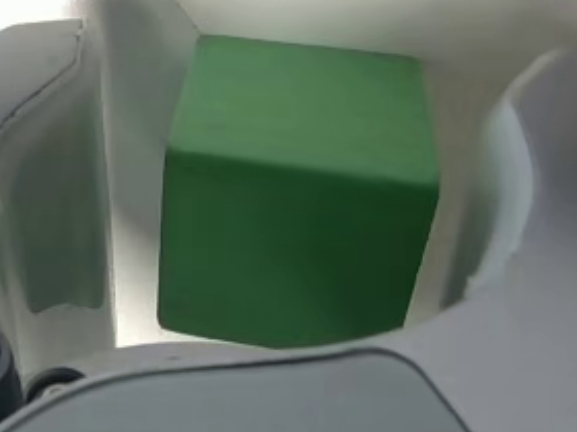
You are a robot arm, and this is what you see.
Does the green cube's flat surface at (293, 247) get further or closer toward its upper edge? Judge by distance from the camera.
Closer
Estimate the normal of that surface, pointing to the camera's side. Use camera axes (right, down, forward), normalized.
x=-0.07, y=0.56, z=-0.83
